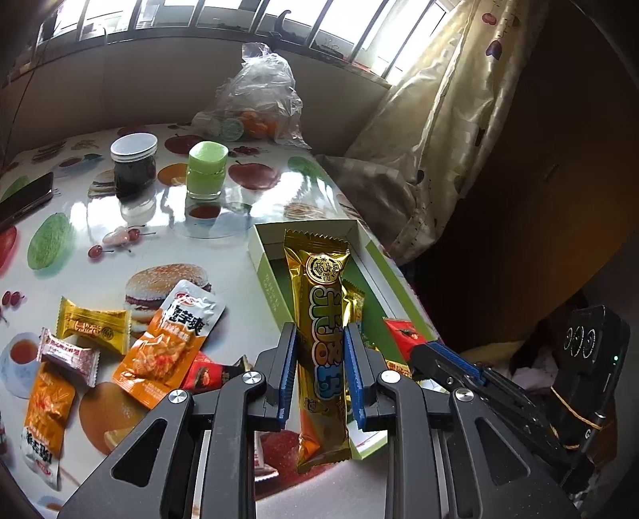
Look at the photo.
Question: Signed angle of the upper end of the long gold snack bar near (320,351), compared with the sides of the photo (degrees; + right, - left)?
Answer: -3

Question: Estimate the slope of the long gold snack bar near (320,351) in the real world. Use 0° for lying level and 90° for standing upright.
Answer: 26°

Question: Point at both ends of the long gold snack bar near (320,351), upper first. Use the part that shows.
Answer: (314,229) and (326,471)

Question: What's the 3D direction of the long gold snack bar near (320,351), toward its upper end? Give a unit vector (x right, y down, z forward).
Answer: x=-0.05, y=-0.98, z=0.21

